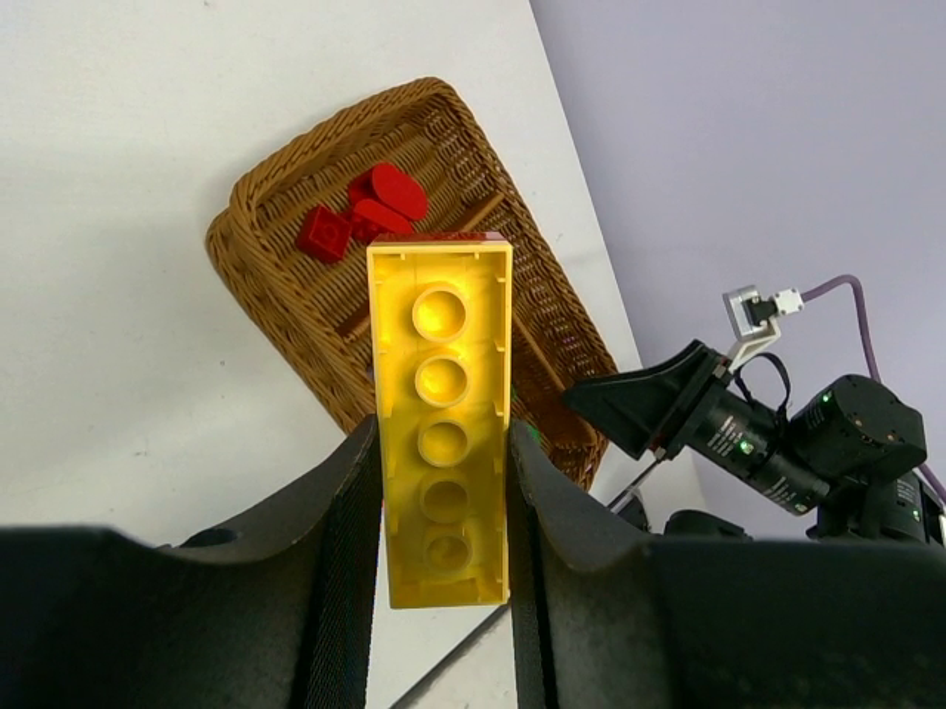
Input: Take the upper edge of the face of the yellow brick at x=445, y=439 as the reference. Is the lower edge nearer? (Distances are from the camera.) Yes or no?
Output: No.
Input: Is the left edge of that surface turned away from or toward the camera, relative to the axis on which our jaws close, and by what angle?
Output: Toward by 4°.
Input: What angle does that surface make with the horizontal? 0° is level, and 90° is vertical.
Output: 52°.
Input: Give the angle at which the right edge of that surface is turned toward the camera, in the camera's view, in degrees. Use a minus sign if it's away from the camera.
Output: -2
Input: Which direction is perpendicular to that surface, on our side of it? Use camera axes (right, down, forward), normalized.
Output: [0.07, 0.30, -0.95]
